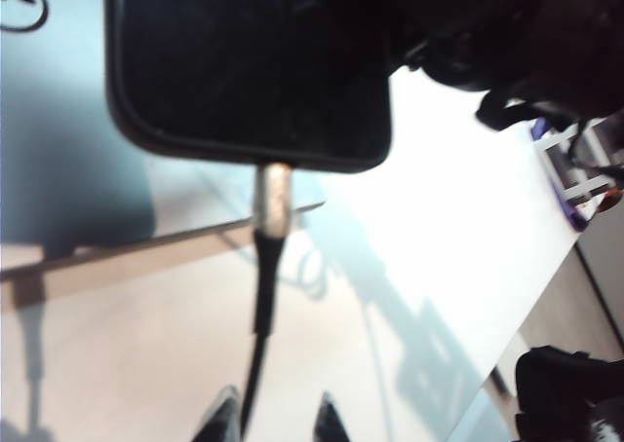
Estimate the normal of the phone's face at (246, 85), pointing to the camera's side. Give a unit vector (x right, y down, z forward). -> x=0.50, y=-0.08, z=-0.86
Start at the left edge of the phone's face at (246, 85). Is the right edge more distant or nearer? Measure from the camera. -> more distant
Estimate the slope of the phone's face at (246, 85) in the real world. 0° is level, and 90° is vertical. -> 25°
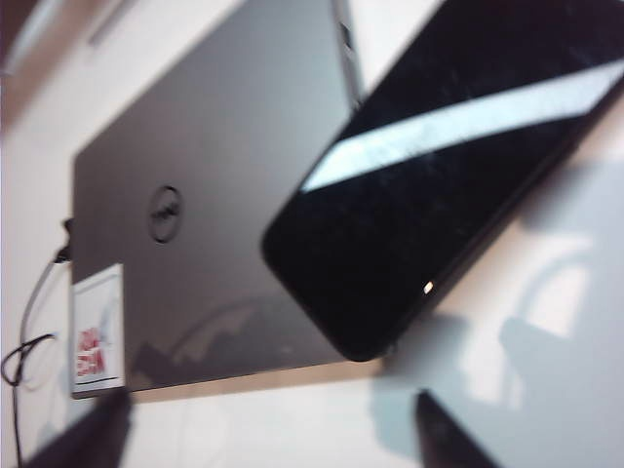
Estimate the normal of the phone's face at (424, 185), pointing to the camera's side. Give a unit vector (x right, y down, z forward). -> x=-0.52, y=-0.19, z=-0.83
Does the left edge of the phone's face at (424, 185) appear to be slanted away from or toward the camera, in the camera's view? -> away
